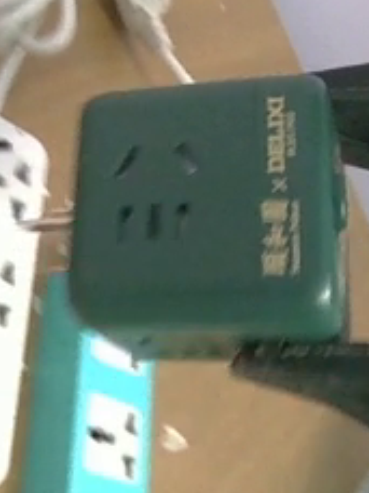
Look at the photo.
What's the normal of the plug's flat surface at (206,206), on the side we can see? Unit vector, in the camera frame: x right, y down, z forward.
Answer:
(-0.20, -0.27, -0.94)
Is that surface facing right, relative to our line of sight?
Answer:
no
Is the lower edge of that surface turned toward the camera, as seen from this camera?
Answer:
yes
